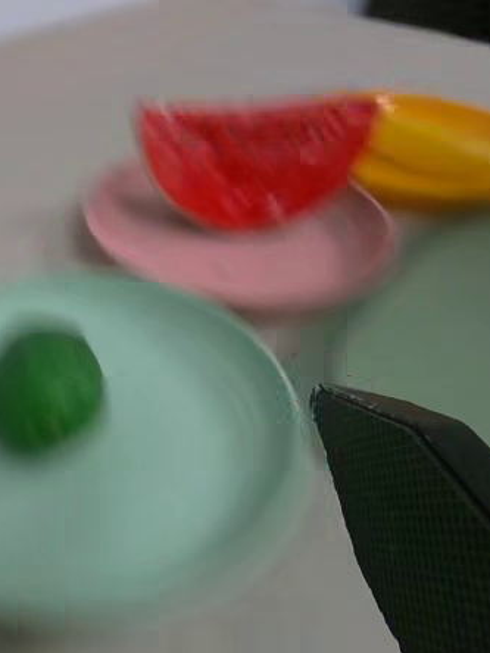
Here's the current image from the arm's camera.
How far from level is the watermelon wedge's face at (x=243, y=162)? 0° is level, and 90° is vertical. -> 60 deg
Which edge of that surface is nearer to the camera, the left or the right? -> Left
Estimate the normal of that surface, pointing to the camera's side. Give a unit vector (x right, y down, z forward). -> x=0.33, y=0.17, z=-0.93
